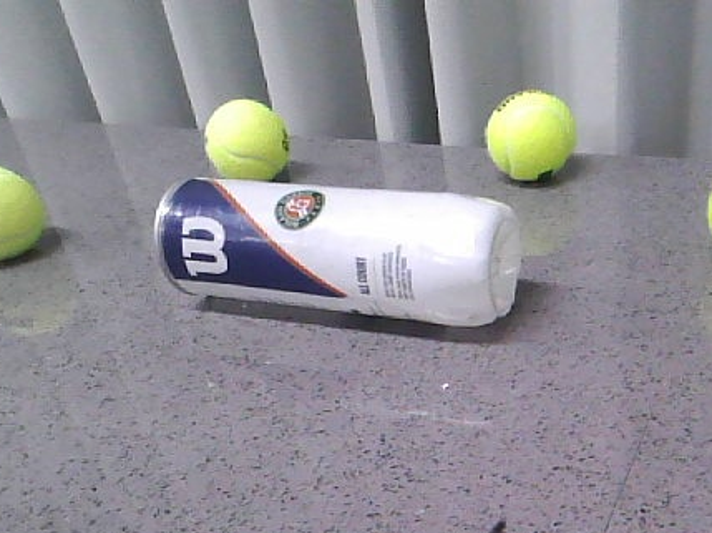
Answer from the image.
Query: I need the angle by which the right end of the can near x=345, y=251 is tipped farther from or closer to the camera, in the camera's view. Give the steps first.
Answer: Ends: right x=519, y=268; left x=155, y=231
Axis, left to right (right, down, forward): [0.88, 0.08, -0.46]
Result: closer by 29 deg
